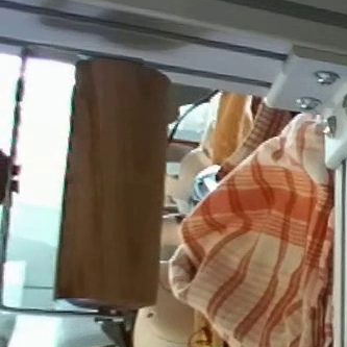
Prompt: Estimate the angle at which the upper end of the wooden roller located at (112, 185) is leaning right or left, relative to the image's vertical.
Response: 5° right

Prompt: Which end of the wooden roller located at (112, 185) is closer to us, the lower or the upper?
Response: The lower end

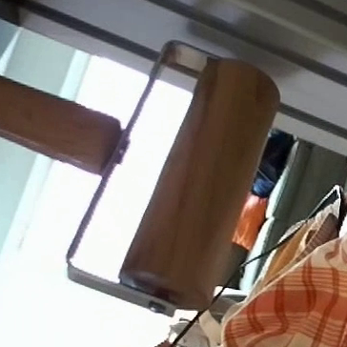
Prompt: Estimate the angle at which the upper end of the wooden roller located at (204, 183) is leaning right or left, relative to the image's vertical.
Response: 20° right

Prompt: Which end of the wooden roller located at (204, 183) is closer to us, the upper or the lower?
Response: The lower end

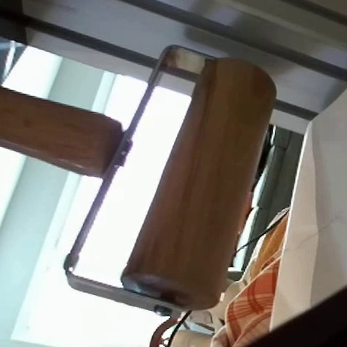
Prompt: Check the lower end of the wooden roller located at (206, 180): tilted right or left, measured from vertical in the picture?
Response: Left

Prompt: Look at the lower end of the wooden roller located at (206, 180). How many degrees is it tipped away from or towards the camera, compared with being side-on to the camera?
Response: 28° towards the camera

